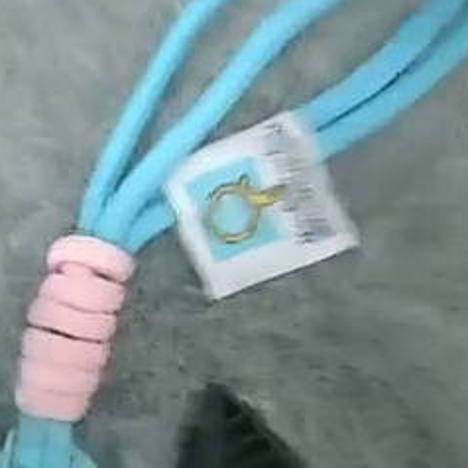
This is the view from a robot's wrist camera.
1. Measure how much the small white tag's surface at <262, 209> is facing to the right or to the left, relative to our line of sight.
right by 20 deg
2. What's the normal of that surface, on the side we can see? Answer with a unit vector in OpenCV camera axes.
x=0.31, y=-0.08, z=-0.95
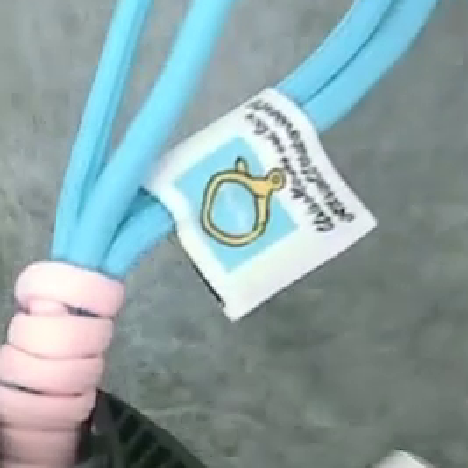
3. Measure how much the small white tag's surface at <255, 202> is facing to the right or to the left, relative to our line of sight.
right by 5 deg
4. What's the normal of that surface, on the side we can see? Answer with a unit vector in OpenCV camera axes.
x=0.06, y=-0.06, z=-1.00
